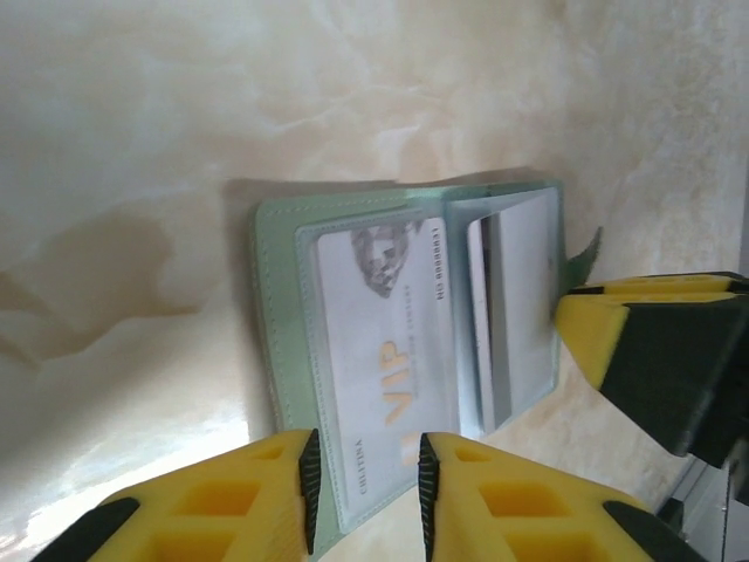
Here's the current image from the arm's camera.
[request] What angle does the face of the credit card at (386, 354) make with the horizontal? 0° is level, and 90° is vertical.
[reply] 2 degrees
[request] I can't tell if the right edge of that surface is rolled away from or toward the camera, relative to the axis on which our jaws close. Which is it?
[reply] away
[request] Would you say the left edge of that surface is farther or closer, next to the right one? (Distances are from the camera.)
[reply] closer
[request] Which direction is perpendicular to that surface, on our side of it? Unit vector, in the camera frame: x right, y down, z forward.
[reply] (0.67, 0.06, -0.74)
